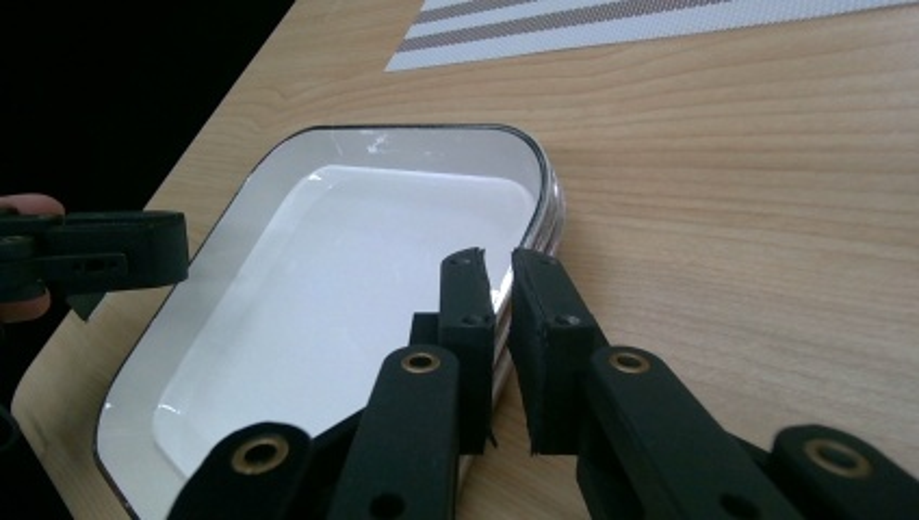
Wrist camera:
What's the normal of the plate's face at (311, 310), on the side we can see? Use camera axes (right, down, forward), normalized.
(-0.44, -0.46, -0.77)
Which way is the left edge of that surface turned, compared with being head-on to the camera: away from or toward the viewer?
Away.
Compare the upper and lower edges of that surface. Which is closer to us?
Lower.
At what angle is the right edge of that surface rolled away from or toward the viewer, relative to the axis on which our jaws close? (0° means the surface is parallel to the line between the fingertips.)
27 deg toward.
